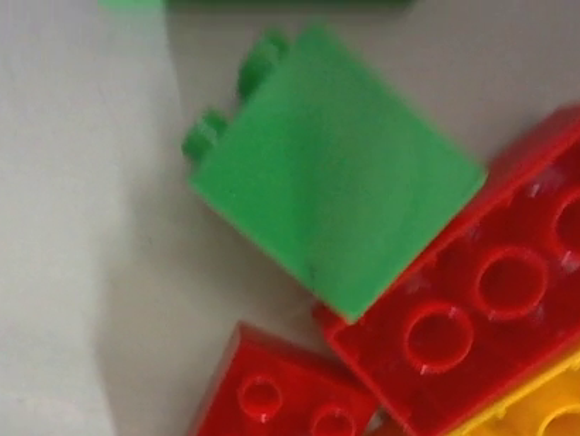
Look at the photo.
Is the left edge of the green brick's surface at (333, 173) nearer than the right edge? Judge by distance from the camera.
Yep.
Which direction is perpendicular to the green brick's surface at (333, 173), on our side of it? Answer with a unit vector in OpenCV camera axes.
(0.11, 0.06, -0.99)
